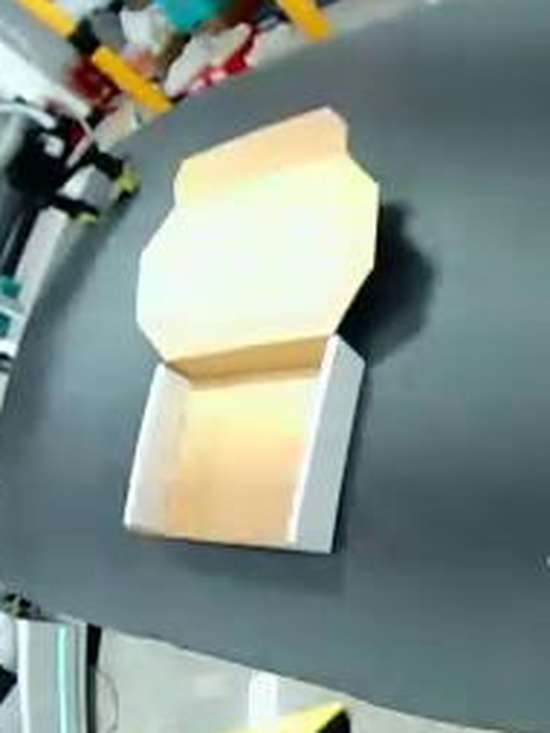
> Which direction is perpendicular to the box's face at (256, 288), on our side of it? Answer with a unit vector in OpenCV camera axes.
[-0.65, -0.06, -0.76]
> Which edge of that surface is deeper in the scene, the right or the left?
The left edge.
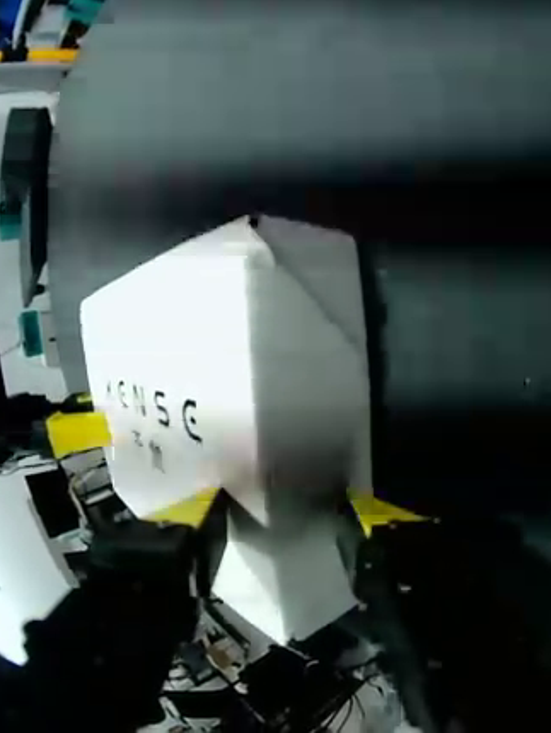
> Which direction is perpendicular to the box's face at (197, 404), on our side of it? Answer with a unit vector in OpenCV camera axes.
[-0.73, 0.18, -0.66]
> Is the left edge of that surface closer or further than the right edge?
Further.
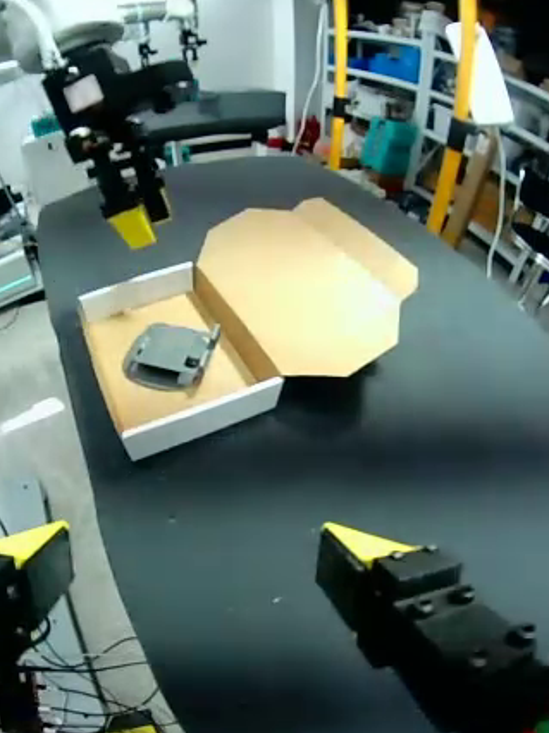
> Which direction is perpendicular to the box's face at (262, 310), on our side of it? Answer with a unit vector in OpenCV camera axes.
[-0.13, -0.50, -0.86]
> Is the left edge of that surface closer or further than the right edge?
Further.
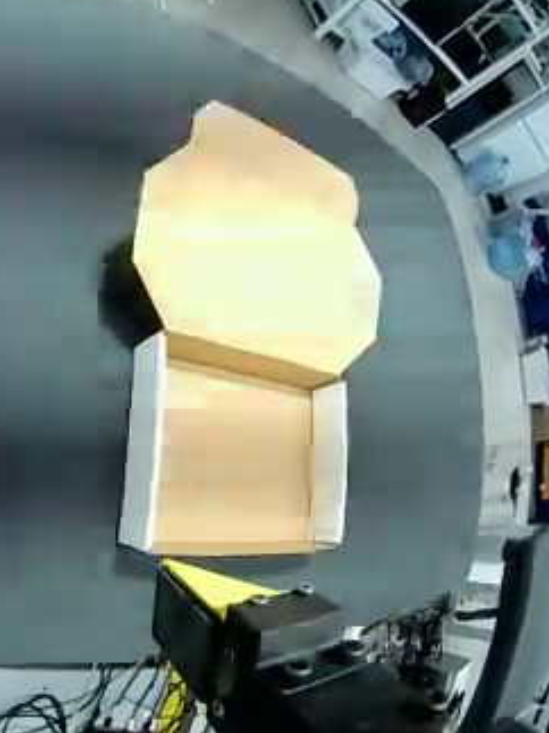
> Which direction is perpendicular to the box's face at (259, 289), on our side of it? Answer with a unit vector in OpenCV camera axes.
[0.67, 0.12, -0.73]
